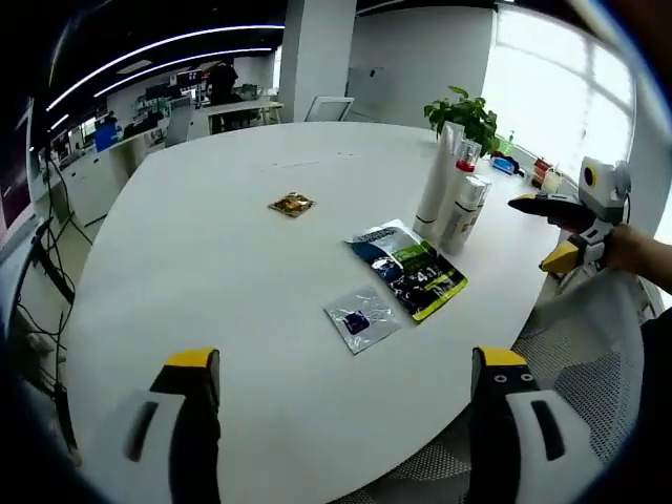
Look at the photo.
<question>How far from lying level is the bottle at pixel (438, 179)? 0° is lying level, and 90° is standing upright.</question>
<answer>89 deg</answer>
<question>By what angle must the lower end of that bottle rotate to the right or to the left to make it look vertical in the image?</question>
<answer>Turn it right by 18 deg</answer>
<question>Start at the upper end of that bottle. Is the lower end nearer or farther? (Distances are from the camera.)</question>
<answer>Farther</answer>
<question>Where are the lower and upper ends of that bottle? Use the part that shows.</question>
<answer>(418, 235) and (454, 123)</answer>
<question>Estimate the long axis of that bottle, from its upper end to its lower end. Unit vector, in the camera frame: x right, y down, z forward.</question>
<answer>x=-0.08, y=0.73, z=0.68</answer>
